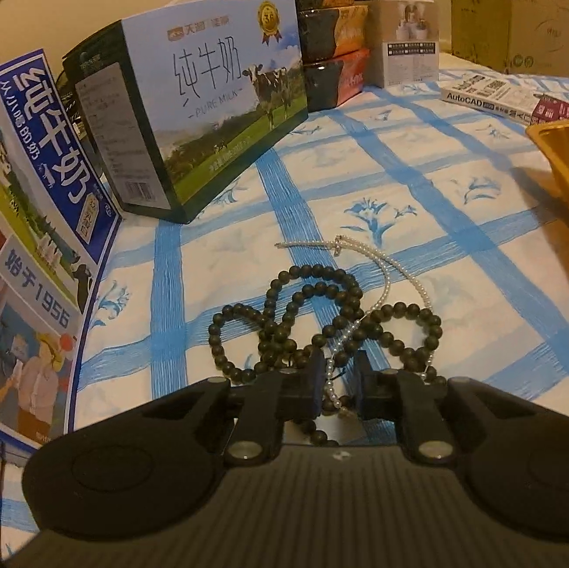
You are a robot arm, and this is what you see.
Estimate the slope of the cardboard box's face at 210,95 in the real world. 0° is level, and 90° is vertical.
90 deg
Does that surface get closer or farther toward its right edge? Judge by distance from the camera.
farther
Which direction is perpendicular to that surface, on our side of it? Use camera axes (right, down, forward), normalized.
[0.86, 0.23, -0.45]
